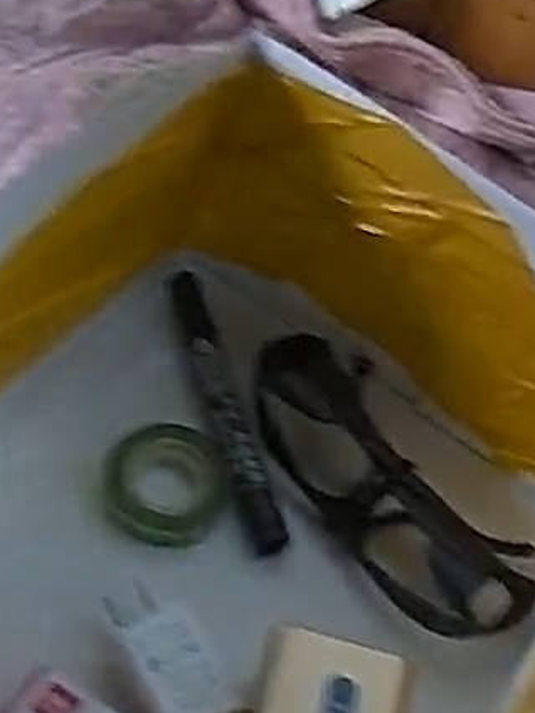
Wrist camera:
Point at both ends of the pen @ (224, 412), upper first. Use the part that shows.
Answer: (178, 271) and (275, 554)
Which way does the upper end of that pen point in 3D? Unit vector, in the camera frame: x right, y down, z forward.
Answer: [-0.30, -0.78, 0.55]
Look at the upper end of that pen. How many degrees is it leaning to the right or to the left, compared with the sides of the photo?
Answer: 19 deg left
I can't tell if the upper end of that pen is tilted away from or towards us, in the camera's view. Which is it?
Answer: away
